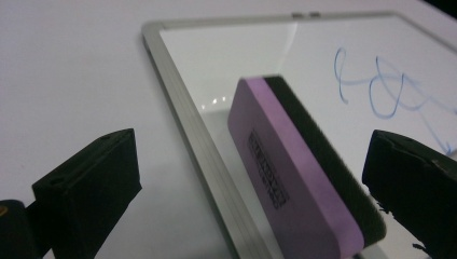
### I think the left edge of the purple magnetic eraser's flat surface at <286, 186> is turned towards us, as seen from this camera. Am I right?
nope

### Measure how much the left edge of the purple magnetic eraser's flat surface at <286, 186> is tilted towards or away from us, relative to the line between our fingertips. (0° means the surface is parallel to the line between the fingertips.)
65° away

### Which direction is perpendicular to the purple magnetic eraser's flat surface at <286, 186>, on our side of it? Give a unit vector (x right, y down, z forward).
x=-0.91, y=0.09, z=-0.41

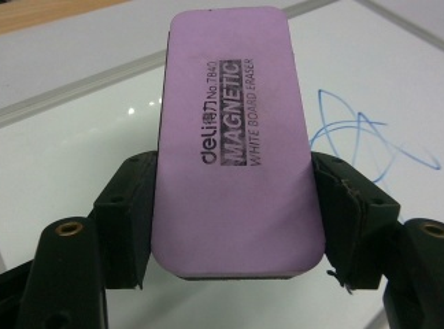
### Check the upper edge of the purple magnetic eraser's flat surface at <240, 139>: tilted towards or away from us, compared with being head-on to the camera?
away

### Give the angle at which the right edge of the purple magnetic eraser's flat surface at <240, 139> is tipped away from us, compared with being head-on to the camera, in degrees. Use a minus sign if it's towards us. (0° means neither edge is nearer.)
3

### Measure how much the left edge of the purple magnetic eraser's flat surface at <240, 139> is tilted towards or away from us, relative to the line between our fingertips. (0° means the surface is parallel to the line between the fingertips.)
3° away

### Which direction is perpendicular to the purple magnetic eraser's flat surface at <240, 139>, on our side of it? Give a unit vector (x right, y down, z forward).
x=0.00, y=-0.39, z=-0.92

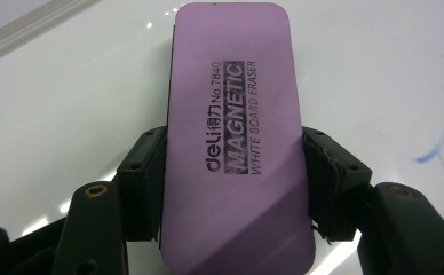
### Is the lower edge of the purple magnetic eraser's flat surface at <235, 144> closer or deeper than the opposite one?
closer

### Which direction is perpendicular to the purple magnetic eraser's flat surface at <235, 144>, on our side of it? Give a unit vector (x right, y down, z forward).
x=0.04, y=-0.30, z=-0.95

